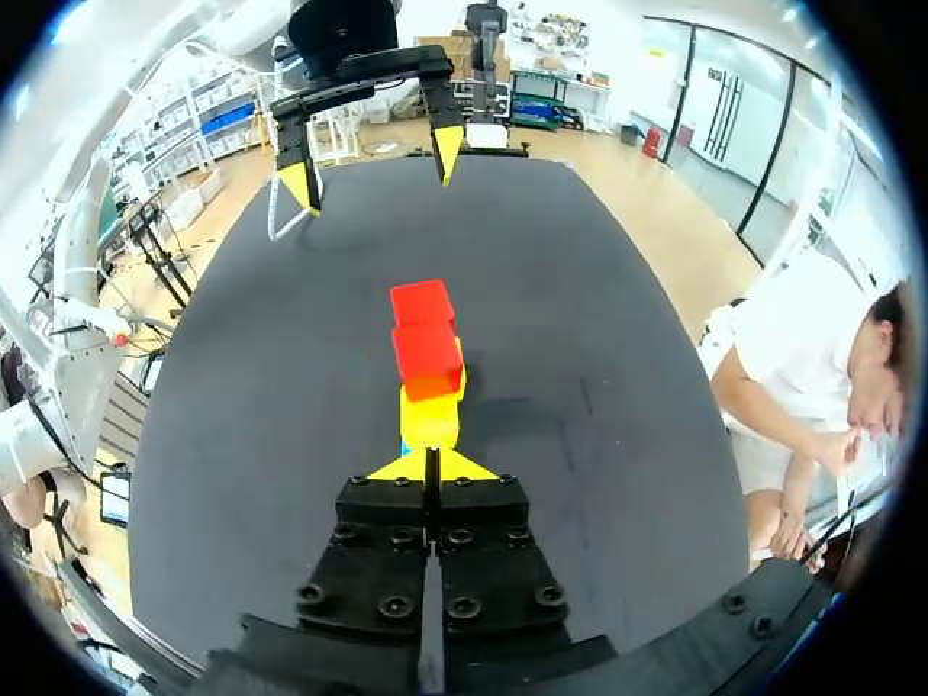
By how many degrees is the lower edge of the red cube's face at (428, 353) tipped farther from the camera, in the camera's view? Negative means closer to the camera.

-31

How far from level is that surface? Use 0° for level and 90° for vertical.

2 degrees.

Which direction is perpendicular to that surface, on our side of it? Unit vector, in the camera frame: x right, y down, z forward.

x=0.02, y=-0.53, z=-0.85

